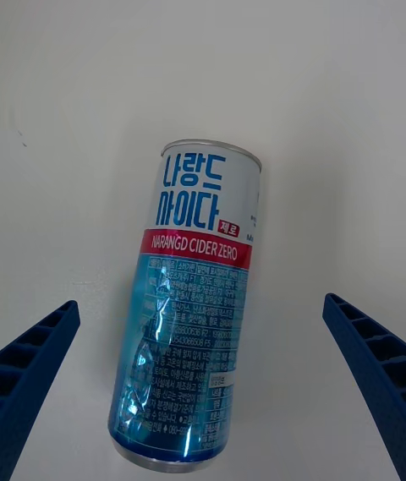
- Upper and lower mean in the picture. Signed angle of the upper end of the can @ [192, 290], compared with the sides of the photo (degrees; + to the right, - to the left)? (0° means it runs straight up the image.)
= 11
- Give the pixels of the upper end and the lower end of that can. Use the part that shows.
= [219, 142] and [158, 471]
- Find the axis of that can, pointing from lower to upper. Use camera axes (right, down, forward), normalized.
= x=0.18, y=-0.97, z=0.14
